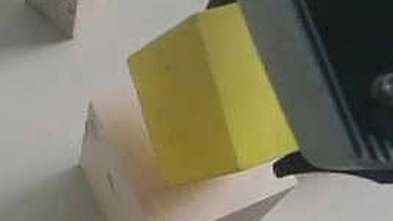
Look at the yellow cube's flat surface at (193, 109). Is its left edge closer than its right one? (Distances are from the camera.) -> no
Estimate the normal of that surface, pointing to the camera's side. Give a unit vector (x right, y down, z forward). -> x=-0.76, y=0.33, z=-0.56
